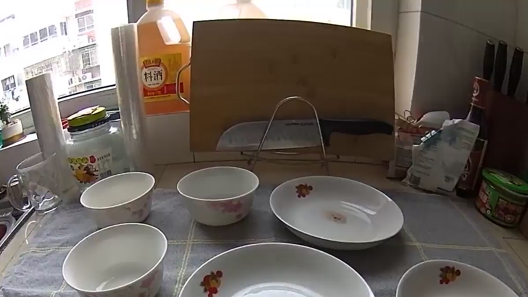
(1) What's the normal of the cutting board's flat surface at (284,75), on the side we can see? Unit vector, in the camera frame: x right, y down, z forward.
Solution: (0.03, -0.06, -1.00)
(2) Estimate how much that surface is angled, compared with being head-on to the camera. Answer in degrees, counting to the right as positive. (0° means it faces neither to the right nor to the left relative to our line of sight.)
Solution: 5
